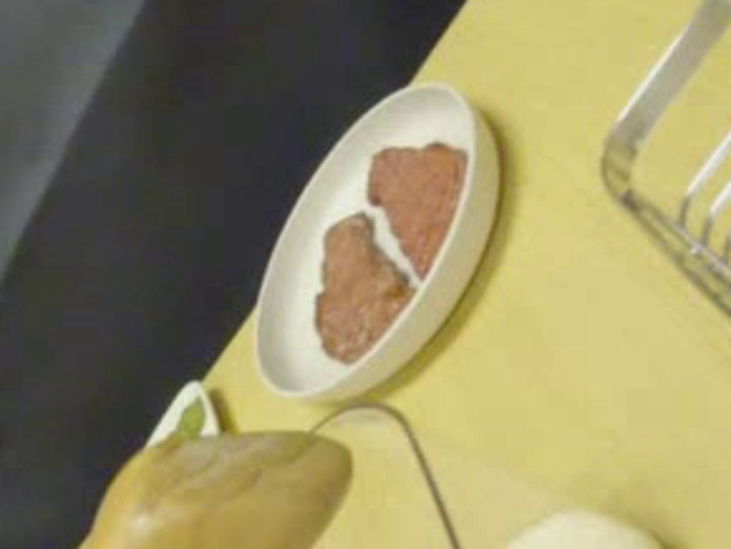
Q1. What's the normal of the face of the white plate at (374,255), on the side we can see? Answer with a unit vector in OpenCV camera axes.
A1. [-0.76, -0.39, -0.52]

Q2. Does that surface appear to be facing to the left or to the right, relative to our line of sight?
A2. Left.

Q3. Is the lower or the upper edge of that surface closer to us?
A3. Lower.

